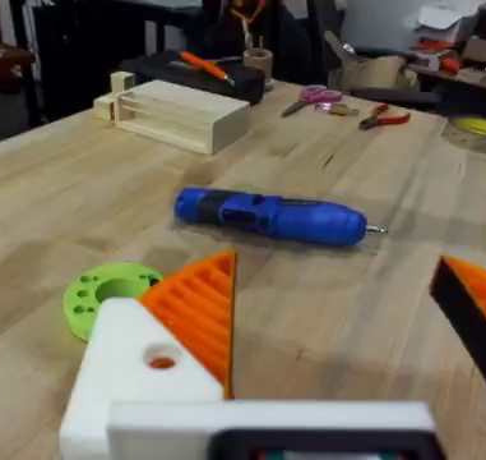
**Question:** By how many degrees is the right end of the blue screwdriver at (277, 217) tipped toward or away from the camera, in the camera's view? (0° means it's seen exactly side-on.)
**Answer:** 5 deg toward

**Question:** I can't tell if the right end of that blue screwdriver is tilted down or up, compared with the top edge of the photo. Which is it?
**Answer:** down

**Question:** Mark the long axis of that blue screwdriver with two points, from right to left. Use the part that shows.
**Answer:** (385, 234) and (175, 200)

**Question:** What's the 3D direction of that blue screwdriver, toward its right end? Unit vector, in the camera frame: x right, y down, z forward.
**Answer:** x=0.97, y=0.17, z=-0.15

